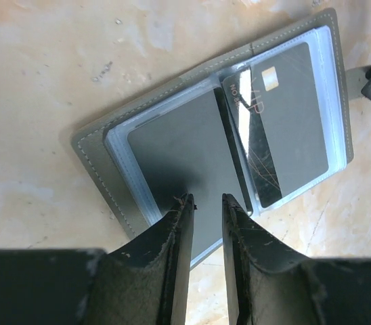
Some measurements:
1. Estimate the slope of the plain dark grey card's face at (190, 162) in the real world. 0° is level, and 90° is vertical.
6°
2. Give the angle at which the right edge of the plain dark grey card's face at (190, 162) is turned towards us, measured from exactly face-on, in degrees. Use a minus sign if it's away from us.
-26
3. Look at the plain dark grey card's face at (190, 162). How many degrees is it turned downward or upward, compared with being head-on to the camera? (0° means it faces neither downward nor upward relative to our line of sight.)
downward by 18°
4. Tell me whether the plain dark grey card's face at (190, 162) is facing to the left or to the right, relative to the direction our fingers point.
to the right
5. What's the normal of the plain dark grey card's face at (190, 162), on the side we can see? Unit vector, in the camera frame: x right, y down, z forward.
x=0.40, y=0.29, z=-0.87
